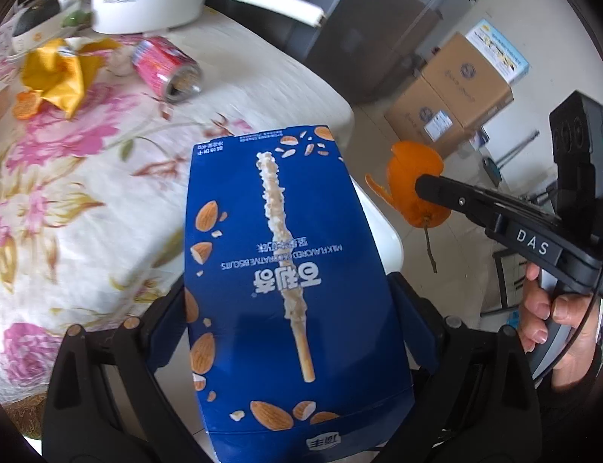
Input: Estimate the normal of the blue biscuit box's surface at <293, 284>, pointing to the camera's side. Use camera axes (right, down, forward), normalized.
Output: (0.04, -0.44, -0.89)
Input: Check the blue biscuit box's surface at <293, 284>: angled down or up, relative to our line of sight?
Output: Up.
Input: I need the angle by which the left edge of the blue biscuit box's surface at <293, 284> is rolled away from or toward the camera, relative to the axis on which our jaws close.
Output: 1° away.
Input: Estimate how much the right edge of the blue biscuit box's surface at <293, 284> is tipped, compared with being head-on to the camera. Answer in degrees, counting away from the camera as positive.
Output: 1
